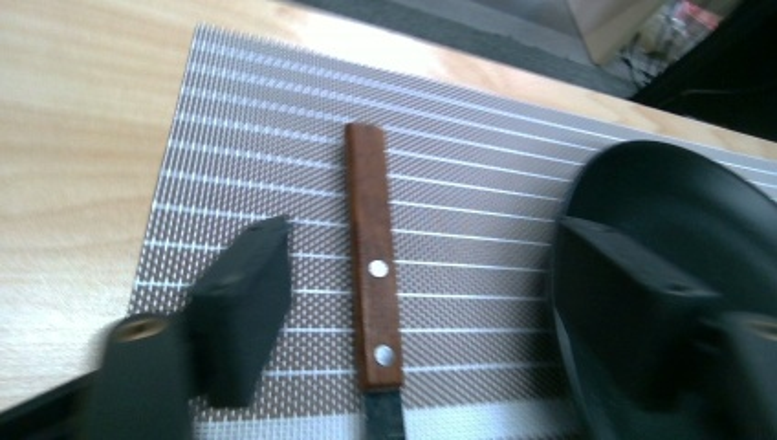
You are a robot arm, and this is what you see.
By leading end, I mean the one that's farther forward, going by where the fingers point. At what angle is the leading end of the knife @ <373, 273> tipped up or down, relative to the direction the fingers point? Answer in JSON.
{"direction": "up", "degrees": 47}

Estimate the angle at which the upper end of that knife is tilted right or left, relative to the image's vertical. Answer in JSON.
{"direction": "left", "degrees": 4}

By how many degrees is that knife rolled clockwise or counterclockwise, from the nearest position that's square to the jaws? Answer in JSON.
{"direction": "counterclockwise", "degrees": 7}

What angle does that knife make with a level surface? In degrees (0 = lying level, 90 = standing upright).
2 deg

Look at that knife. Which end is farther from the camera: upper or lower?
upper

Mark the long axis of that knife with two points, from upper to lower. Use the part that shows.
<361, 123> and <385, 438>

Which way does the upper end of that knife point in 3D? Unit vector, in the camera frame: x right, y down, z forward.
[-0.09, -0.90, 0.42]

